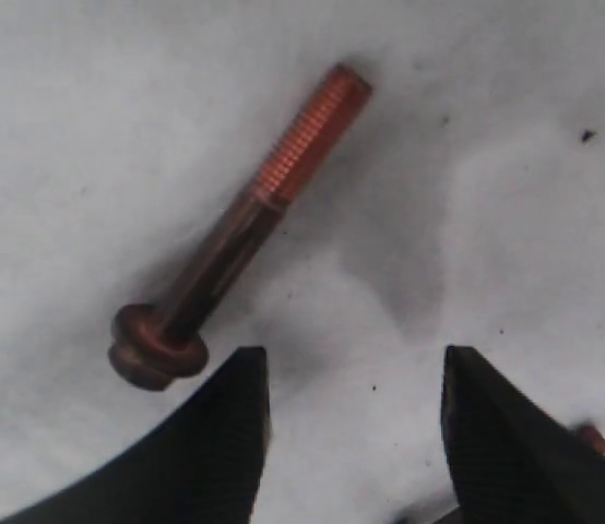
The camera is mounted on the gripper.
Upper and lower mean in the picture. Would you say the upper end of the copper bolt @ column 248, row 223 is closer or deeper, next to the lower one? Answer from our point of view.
closer
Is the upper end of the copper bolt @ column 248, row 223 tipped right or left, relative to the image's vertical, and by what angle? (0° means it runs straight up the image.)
right by 36 deg
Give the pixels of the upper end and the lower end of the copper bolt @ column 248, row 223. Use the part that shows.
column 357, row 74 and column 131, row 383
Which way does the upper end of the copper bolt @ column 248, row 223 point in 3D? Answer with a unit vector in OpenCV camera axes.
x=0.58, y=-0.78, z=-0.24
